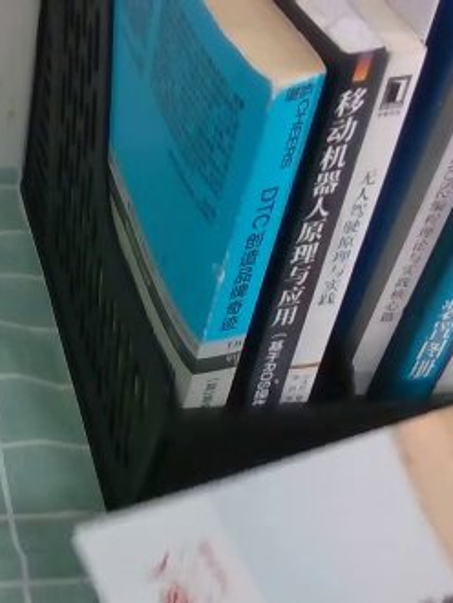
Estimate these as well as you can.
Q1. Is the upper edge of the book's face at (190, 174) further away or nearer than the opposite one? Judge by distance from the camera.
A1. Nearer.

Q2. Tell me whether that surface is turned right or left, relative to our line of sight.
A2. Left.

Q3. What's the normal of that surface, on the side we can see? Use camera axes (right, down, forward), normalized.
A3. [-0.92, 0.12, -0.36]

